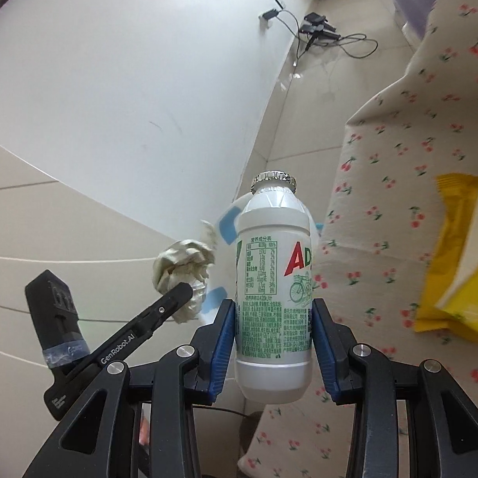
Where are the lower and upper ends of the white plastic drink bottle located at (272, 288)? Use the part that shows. (272, 404) and (273, 170)
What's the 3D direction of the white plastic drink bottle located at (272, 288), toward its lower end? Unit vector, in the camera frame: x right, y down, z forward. (-0.04, 0.95, -0.30)
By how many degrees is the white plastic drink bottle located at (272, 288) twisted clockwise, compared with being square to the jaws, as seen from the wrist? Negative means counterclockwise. 0
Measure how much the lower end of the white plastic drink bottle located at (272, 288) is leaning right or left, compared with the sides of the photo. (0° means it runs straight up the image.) 0 degrees
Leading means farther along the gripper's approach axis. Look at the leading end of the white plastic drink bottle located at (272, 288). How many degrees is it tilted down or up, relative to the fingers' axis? Up by 59 degrees
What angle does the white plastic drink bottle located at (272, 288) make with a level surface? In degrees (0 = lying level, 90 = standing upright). 6 degrees
